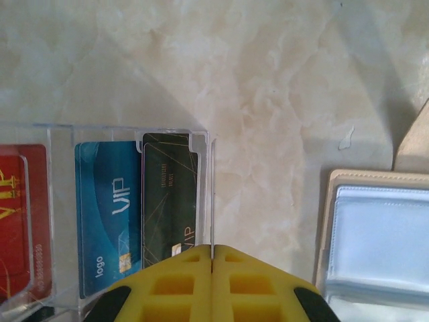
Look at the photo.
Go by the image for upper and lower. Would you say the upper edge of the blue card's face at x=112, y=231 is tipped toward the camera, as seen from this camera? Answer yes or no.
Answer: Yes.
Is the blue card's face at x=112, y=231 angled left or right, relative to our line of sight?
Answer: Right.
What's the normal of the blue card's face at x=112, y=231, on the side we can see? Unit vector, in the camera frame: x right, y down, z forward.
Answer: (0.63, 0.11, -0.77)
